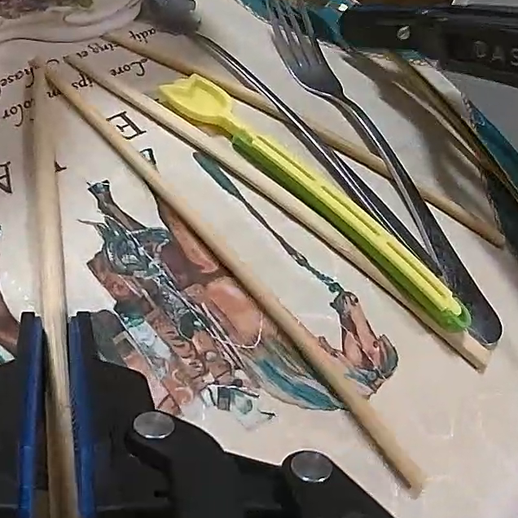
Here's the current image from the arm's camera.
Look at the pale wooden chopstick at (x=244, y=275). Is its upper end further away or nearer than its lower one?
Further away.

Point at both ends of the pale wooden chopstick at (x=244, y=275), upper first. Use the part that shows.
(x=43, y=71) and (x=422, y=488)

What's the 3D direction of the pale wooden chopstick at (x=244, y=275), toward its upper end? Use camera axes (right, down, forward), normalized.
[-0.69, -0.71, 0.16]

